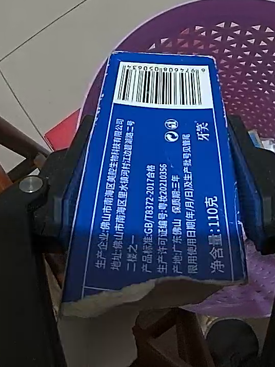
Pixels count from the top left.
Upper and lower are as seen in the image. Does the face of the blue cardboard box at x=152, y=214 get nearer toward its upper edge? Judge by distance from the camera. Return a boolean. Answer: false
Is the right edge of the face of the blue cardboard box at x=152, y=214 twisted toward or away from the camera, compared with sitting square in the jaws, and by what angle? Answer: 3 deg away
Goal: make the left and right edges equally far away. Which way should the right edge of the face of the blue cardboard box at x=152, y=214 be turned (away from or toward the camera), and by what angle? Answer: turn it 3 deg toward the camera
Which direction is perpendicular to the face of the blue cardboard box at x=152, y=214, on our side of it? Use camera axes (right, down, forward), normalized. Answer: x=0.01, y=-0.55, z=-0.84
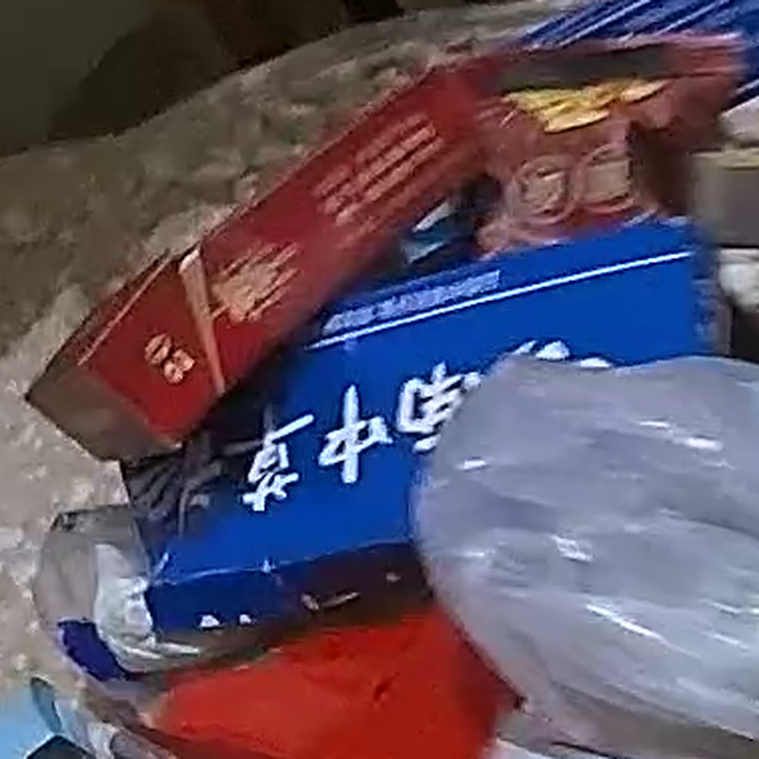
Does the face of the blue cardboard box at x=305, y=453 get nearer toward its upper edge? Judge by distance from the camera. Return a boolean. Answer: false
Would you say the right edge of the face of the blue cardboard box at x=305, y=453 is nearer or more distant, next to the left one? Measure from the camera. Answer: nearer
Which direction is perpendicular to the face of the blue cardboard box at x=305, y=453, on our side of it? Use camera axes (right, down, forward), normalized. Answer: x=-0.53, y=-0.44, z=-0.72
